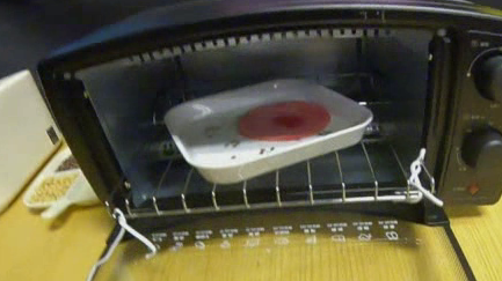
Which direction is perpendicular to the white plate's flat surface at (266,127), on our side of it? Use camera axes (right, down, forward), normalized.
x=-0.14, y=-0.85, z=-0.51

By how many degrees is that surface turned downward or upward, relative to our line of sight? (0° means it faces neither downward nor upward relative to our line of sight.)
61° upward

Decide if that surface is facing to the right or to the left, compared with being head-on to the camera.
to the left

